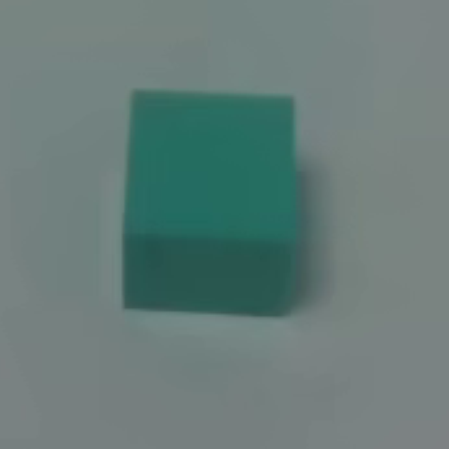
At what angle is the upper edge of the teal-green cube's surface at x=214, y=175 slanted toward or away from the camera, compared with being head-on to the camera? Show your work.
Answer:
Normal (right, down, forward): x=0.08, y=-0.52, z=-0.85
Result: 33° away from the camera
